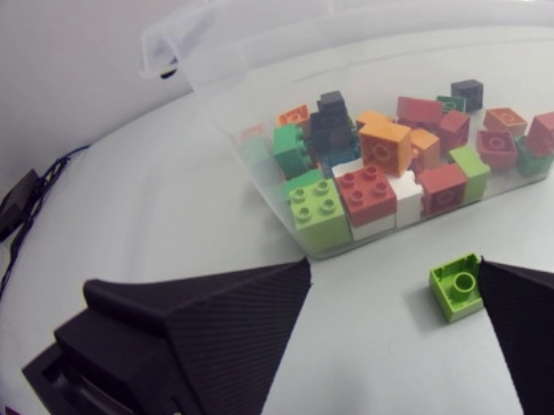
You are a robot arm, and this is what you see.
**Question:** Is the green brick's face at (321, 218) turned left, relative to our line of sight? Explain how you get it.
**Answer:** Normal (right, down, forward): [0.09, 0.75, -0.66]
Result: No

